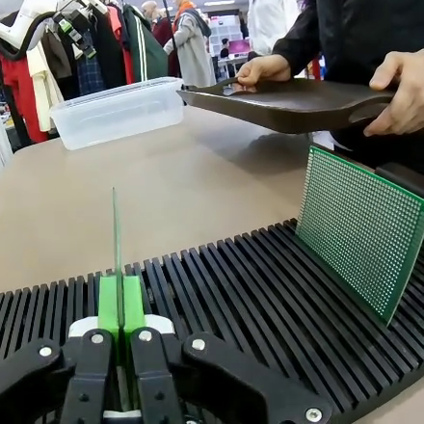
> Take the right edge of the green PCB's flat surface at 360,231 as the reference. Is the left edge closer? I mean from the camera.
No.
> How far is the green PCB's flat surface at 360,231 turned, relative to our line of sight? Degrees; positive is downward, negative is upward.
6
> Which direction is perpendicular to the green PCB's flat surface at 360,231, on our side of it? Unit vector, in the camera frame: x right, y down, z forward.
[-0.94, 0.05, -0.34]
